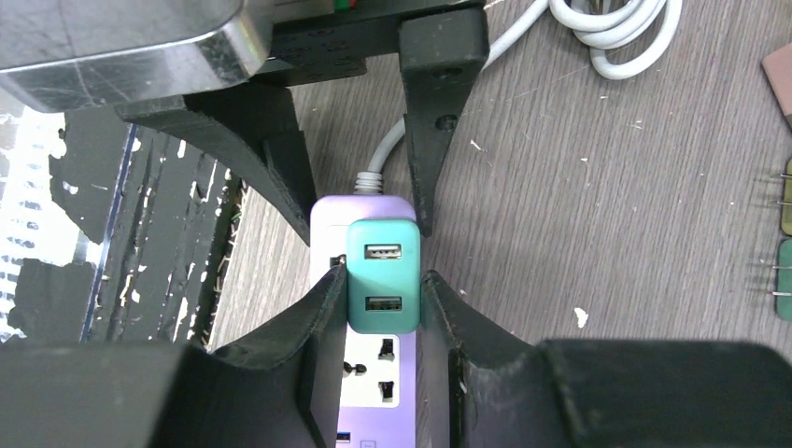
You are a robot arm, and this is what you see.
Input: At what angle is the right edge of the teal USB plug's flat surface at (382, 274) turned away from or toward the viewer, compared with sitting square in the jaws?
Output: 2 deg toward the viewer
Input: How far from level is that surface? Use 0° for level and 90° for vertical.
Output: 2 deg
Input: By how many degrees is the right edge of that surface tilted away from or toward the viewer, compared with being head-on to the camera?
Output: 3 deg toward the viewer
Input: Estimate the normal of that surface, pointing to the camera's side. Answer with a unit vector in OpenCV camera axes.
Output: (-0.02, -0.04, -1.00)
